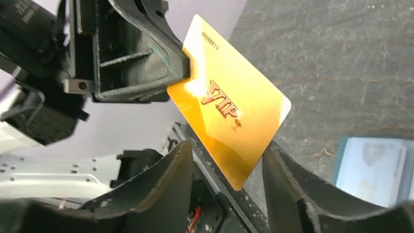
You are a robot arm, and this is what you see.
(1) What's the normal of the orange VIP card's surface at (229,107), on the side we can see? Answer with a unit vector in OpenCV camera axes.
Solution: [-0.76, -0.03, -0.65]
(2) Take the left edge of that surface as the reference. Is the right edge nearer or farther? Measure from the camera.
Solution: Nearer.
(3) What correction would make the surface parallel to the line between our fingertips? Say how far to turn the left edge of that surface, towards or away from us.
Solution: Turn it 44 degrees towards us.
